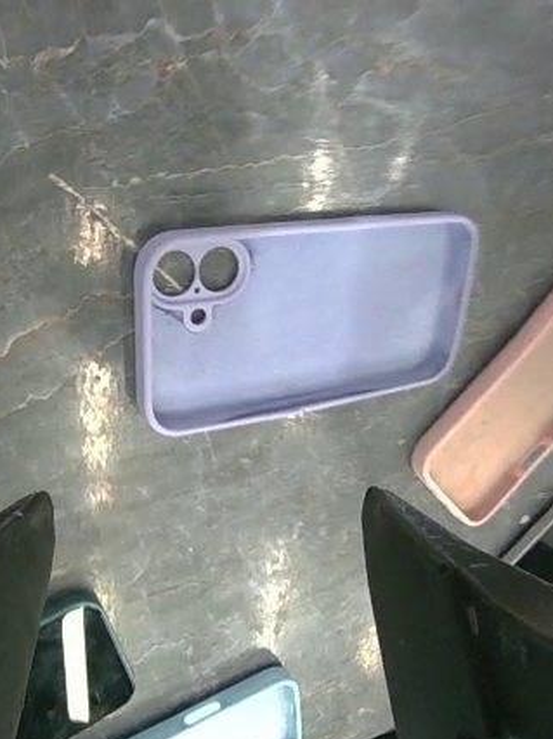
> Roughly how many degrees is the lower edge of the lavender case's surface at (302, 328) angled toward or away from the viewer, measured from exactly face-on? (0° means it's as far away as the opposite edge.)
22 deg away from the viewer.
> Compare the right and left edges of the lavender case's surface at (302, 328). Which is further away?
The right edge.
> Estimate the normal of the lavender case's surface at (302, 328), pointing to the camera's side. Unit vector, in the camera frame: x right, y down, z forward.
(0.51, 0.37, -0.78)
